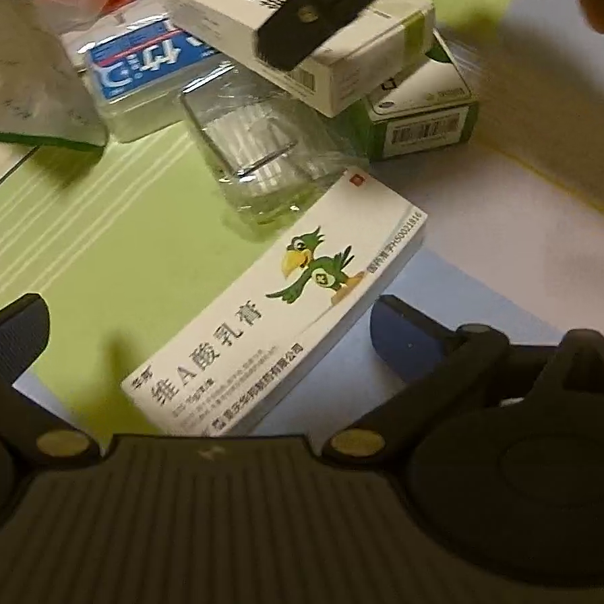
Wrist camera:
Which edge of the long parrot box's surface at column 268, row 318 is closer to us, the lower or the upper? Lower.
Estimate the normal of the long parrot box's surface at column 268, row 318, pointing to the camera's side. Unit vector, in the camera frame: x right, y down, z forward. [0.02, -0.34, -0.94]
